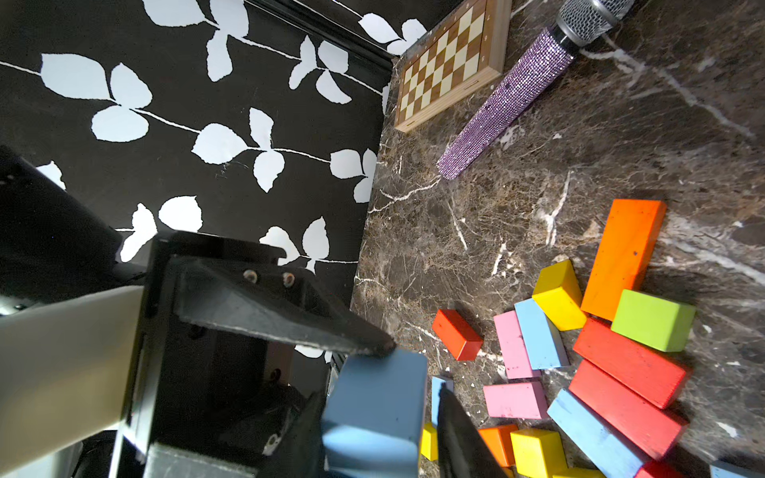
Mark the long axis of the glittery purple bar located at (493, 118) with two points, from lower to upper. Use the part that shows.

(442, 175) and (560, 43)

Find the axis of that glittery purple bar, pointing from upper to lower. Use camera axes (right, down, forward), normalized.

[-0.43, 0.46, 0.78]

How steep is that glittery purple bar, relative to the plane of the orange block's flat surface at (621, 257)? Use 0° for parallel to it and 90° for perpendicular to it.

3°

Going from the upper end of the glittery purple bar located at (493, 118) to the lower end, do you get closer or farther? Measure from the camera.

farther

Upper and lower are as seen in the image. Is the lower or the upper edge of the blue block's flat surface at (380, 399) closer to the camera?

lower

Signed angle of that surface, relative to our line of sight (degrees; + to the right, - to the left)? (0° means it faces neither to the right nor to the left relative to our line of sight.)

2

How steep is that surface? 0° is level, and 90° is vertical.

73°

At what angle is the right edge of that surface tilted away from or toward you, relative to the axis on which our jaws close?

1° away

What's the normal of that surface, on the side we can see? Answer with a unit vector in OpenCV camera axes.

[0.03, -0.91, -0.41]

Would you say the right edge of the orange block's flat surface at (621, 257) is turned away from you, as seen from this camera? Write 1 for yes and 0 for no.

0

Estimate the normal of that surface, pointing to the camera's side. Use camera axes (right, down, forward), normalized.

[-0.88, -0.16, -0.45]

